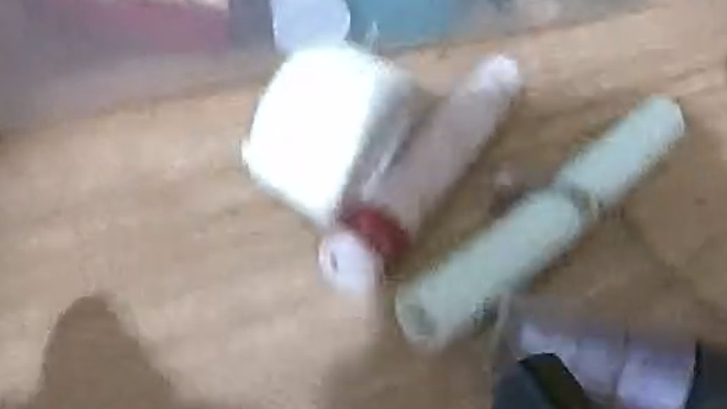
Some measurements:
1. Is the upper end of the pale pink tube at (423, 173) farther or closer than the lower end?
farther
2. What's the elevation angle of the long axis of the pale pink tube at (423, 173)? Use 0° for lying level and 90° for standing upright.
1°
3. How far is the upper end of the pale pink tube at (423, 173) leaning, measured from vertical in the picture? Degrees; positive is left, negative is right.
-39
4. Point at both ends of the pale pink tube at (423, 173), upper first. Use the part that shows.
(513, 60) and (329, 284)
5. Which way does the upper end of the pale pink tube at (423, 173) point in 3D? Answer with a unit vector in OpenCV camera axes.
[0.52, -0.59, 0.62]
